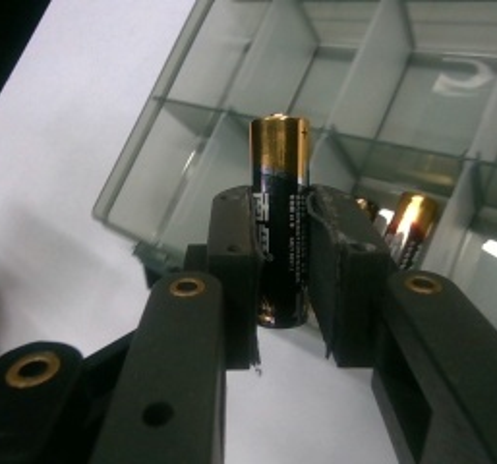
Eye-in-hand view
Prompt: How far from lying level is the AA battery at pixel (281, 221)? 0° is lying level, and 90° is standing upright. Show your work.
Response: Ends: upper (274, 114); lower (288, 327)
Axis, lower to upper (right, down, forward): x=-0.07, y=-0.98, z=-0.17
Up: x=-0.49, y=-0.29, z=-0.82
Result: 27°.

